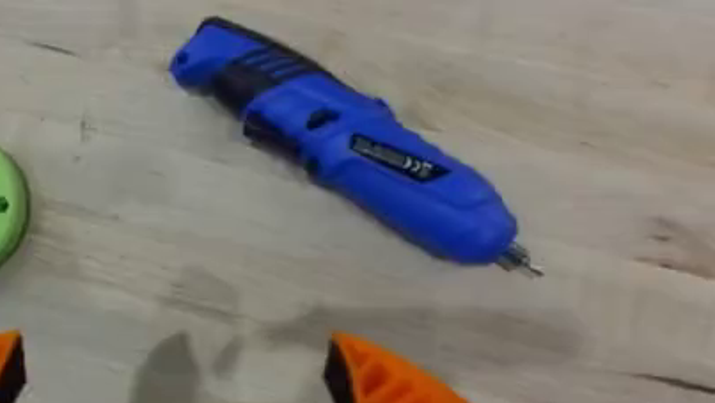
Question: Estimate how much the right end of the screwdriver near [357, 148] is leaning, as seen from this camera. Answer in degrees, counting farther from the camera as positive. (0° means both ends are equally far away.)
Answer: -6

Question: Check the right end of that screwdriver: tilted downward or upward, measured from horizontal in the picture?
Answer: downward

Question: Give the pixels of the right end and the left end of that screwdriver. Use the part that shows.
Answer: [537, 275] and [188, 30]

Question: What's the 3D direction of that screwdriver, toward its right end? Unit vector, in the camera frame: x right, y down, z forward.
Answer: [0.80, 0.60, -0.04]

